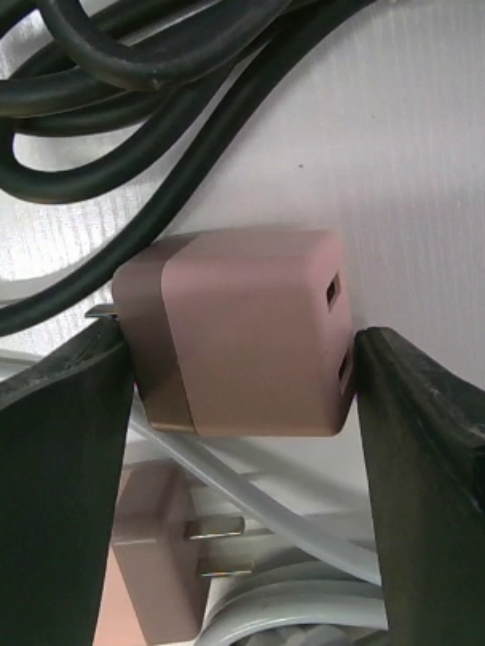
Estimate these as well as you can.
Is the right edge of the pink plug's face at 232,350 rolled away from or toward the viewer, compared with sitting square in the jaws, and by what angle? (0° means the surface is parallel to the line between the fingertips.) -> Toward by 16 deg.
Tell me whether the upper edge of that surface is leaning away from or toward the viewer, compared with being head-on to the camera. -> Toward.
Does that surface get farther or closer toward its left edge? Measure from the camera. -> Farther.
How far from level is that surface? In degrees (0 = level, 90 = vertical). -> 13 deg.
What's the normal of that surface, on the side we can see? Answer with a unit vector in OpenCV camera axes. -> (-0.30, 0.41, -0.86)
